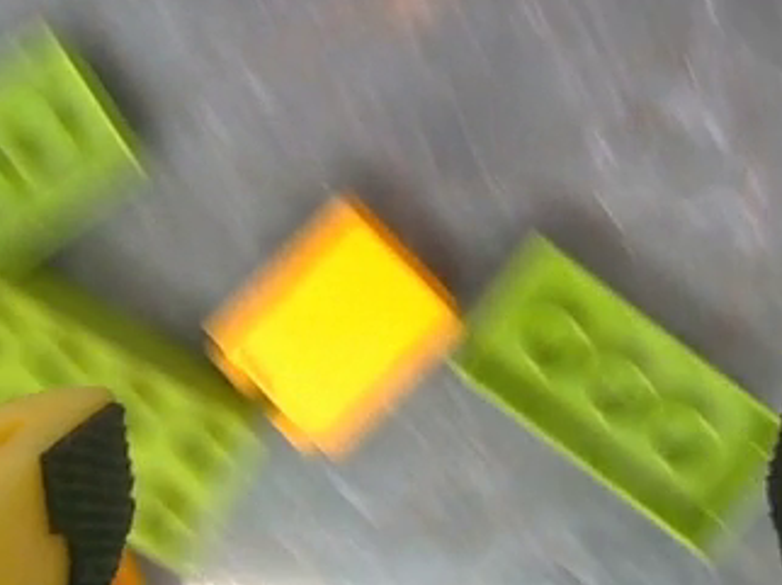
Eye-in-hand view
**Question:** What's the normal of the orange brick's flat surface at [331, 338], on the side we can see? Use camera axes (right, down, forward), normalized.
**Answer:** (-0.07, 0.22, -0.97)

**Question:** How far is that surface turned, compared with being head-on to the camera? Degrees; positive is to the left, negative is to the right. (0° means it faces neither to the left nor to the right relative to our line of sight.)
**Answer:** 7

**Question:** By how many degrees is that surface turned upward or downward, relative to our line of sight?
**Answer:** 16 deg down

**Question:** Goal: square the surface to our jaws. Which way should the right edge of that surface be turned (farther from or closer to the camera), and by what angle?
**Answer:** 0 deg

